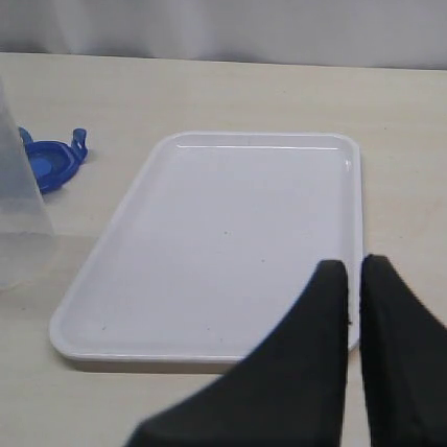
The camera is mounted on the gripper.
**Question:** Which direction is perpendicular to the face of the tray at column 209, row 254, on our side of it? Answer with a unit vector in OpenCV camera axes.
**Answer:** [-0.12, -0.77, -0.63]

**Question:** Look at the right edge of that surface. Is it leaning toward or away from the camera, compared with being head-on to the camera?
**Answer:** toward the camera

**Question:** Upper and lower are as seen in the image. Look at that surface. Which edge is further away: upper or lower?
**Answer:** the upper edge

